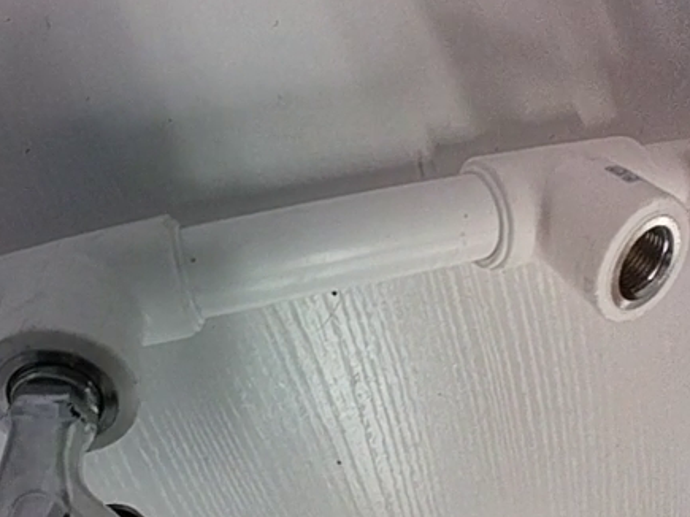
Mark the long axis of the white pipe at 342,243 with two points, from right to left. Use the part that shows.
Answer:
496,209 and 188,278
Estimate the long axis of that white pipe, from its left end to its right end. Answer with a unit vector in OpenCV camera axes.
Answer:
(0.96, -0.22, 0.20)
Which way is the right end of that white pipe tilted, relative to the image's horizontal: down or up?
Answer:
Up
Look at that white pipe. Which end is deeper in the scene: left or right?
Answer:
The right end
